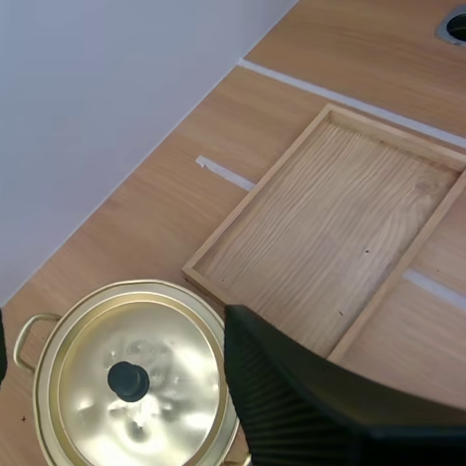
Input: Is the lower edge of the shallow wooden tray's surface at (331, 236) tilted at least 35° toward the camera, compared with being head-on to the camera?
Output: no
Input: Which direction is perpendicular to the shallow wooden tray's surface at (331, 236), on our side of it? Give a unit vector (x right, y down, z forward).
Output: (-0.05, -0.44, -0.89)
